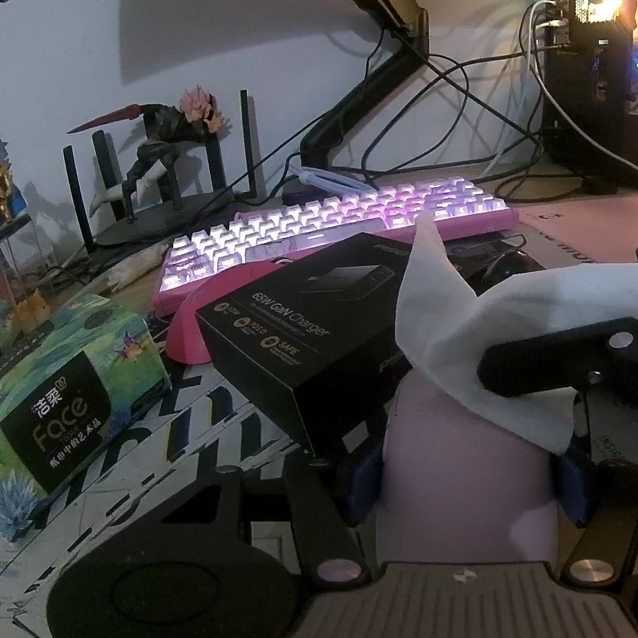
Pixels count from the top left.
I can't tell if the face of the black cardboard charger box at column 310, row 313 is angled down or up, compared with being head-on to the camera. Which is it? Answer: Up.
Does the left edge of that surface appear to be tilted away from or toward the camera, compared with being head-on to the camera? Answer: Away from the camera.
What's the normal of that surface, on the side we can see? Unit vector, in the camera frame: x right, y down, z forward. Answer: [-0.17, -0.85, -0.49]
